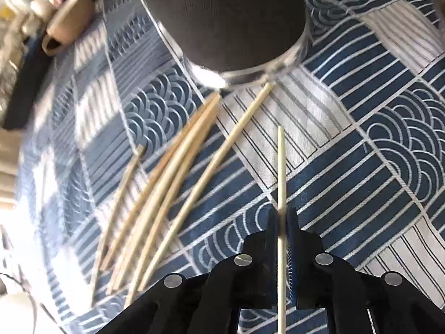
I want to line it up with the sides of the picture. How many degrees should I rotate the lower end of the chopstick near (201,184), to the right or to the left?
Turn it 32° right.
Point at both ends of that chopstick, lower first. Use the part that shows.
(140,290) and (272,82)
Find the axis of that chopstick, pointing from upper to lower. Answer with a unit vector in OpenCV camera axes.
x=-0.56, y=0.83, z=0.05
